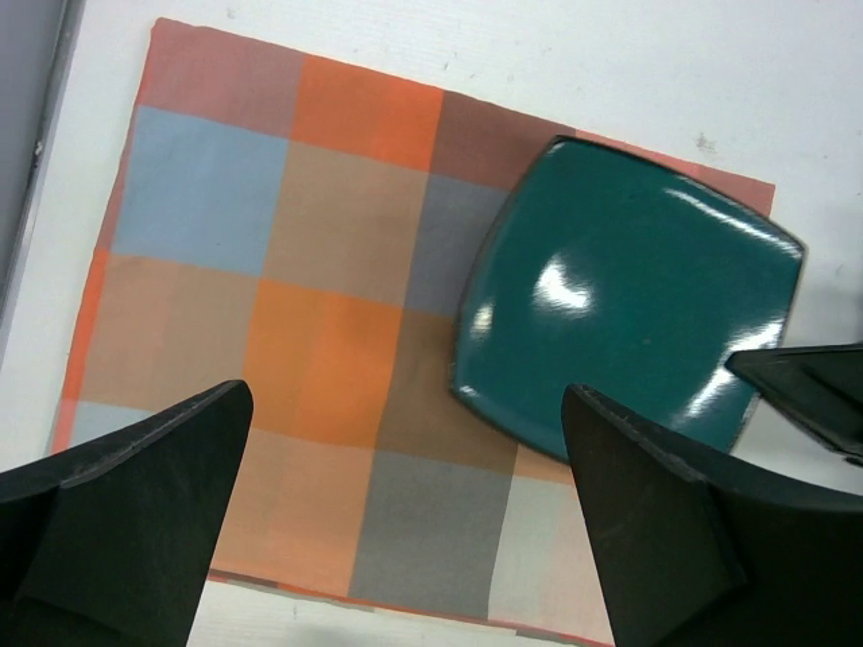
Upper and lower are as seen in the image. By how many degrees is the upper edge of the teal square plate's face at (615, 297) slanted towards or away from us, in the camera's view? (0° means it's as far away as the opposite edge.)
5 degrees away from us.
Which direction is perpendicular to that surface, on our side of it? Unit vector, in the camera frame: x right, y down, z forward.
x=-0.03, y=-0.03, z=-1.00
